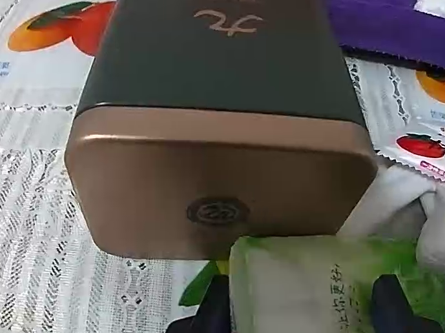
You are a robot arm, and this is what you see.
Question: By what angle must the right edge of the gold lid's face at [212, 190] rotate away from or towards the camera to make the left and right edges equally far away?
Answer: turn it towards the camera by 2°

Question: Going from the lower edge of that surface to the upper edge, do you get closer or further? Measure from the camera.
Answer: closer

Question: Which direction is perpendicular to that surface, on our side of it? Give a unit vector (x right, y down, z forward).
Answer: (0.03, 0.77, -0.64)

